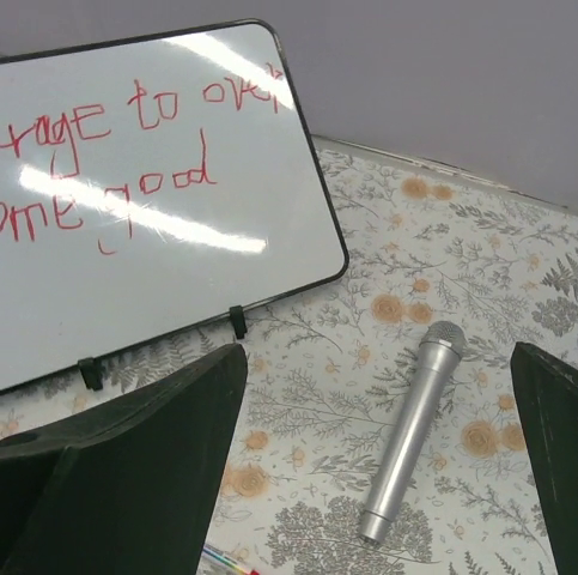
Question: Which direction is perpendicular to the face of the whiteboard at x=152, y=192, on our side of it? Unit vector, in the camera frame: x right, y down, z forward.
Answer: [0.13, 0.02, -0.99]

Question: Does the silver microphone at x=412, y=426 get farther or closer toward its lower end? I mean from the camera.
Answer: closer

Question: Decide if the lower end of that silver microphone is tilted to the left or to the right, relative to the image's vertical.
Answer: to the left

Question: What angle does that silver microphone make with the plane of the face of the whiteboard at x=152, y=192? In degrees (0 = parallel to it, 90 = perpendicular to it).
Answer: 19°

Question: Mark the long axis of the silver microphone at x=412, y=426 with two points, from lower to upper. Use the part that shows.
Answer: x=369, y=541 and x=451, y=322

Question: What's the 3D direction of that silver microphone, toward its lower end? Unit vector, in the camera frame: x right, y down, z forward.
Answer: [-0.45, 0.81, -0.37]

